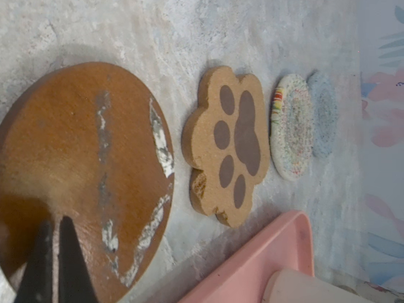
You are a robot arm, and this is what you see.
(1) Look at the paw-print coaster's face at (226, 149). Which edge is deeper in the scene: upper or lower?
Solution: Lower
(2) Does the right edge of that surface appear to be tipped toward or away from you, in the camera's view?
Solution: Away
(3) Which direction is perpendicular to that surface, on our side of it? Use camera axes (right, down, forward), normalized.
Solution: x=0.87, y=0.12, z=-0.47
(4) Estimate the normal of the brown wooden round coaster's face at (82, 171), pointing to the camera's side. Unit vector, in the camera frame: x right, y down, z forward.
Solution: x=0.89, y=0.10, z=-0.45
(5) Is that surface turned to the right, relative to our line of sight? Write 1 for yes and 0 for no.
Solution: 1
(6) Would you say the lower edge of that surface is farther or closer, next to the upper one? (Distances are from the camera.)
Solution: Farther
